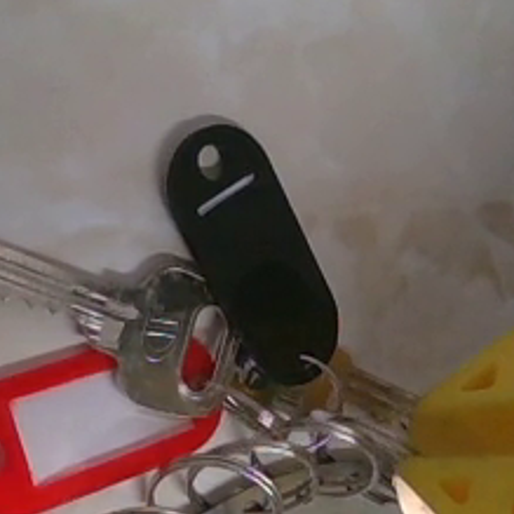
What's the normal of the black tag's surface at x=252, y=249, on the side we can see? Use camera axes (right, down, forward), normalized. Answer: [0.58, -0.08, -0.81]
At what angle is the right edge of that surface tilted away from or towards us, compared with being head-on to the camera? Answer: away by 35°
